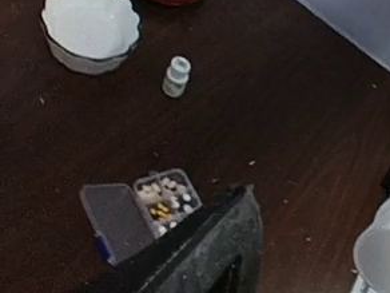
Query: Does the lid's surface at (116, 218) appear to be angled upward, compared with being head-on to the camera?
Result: Yep.
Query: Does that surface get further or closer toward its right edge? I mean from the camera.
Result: Further.
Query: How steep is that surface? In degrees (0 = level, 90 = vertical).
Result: 23 deg.
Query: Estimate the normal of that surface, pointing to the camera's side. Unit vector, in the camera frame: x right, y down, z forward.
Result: x=0.55, y=-0.60, z=-0.58
